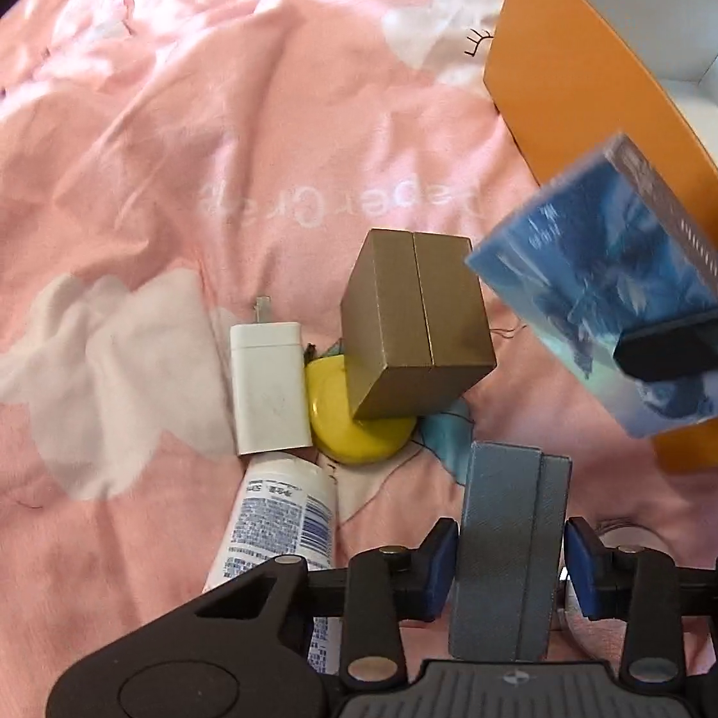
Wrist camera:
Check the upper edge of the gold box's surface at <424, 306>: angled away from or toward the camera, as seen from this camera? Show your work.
Normal (right, down, forward): x=0.16, y=-0.44, z=-0.88
Result: away from the camera
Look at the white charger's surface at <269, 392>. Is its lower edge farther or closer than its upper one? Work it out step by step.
Normal (right, down, forward): x=0.29, y=-0.20, z=-0.94
Result: closer
